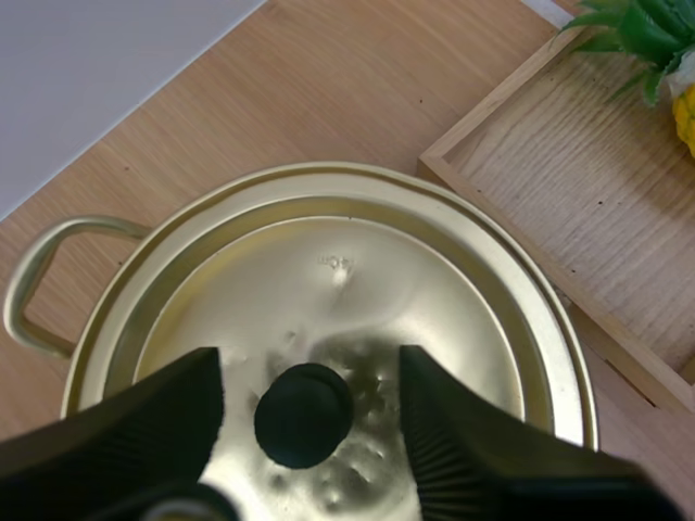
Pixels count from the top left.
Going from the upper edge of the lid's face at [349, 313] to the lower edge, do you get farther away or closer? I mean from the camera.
closer

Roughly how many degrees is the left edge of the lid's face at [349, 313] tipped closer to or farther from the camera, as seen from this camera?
5 deg farther

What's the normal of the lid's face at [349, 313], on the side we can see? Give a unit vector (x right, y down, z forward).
[-0.08, -0.28, -0.96]

